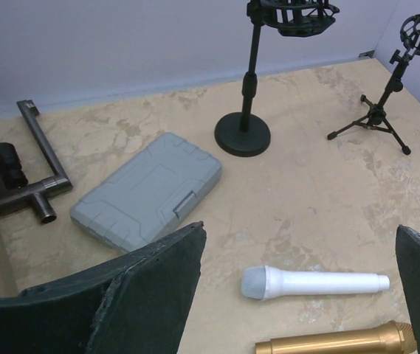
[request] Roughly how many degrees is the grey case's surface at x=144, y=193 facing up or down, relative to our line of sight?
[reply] 33° up
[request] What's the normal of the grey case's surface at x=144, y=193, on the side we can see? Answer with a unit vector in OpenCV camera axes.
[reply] [0.02, -0.57, -0.82]
